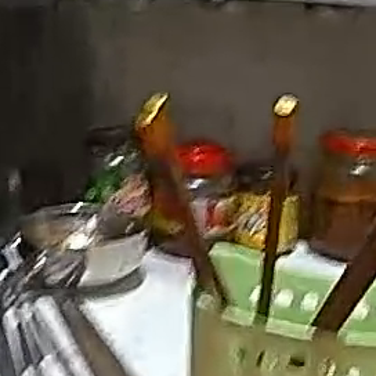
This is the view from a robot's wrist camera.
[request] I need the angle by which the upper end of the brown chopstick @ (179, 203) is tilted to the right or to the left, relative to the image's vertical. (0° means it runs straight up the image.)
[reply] 21 degrees to the left
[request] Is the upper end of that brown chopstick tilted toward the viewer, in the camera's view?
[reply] Yes
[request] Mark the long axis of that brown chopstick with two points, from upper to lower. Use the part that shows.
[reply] (138, 100) and (218, 308)
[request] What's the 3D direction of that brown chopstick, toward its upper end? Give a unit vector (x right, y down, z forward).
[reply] [-0.24, -0.69, -0.69]
